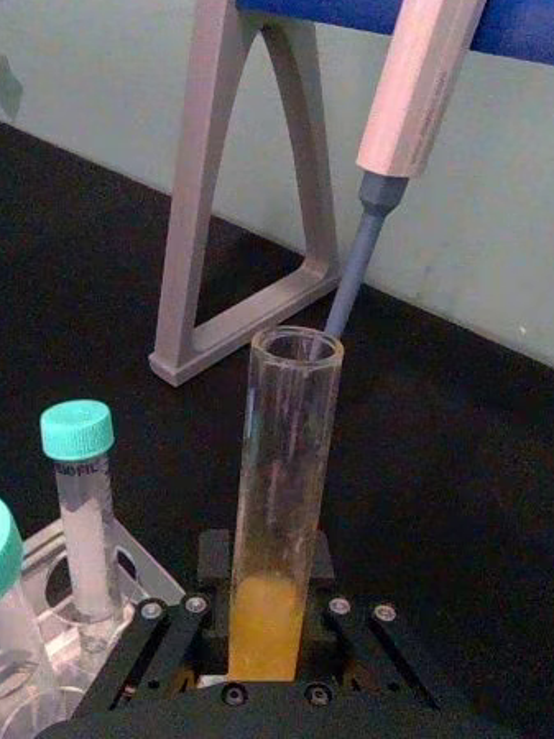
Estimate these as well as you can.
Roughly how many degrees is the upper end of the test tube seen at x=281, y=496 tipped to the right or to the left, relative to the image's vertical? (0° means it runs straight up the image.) 6° to the right
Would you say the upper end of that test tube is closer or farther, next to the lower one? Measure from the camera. closer
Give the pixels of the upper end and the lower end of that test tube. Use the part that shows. x=300, y=328 and x=260, y=683
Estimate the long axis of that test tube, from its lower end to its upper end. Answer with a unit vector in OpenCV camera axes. (0.09, -0.90, -0.43)
